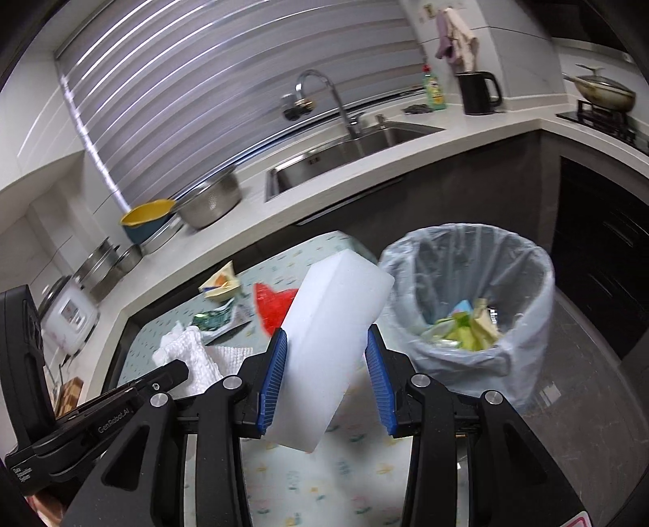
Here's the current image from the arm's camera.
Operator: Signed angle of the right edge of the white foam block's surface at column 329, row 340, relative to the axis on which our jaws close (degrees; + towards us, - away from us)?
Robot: -8
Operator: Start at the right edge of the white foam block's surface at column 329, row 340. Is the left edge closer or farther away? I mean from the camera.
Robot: Closer
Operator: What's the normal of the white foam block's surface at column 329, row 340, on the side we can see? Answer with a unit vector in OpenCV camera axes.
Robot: (0.13, -0.18, -0.97)
